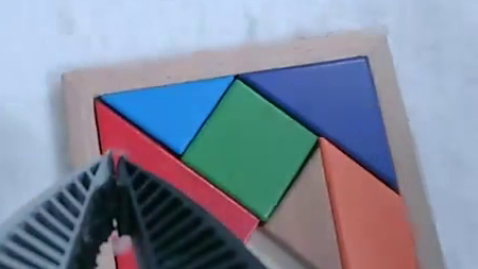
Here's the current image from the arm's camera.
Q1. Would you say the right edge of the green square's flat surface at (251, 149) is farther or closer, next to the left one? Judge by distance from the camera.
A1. farther

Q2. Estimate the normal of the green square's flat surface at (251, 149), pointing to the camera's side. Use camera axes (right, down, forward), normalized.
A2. x=0.26, y=-0.10, z=-0.96

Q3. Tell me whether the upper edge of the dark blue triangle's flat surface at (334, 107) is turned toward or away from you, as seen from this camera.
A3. away

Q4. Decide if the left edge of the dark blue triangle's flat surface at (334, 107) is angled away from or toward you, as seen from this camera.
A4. toward

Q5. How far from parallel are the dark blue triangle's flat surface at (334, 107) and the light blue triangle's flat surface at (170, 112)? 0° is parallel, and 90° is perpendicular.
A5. 1 degree

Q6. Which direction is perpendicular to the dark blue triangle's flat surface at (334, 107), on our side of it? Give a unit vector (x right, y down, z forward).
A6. x=0.27, y=-0.14, z=-0.95

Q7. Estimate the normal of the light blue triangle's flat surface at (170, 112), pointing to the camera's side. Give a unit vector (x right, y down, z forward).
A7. x=0.27, y=-0.13, z=-0.96

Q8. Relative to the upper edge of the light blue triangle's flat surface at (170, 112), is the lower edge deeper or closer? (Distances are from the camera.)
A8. closer

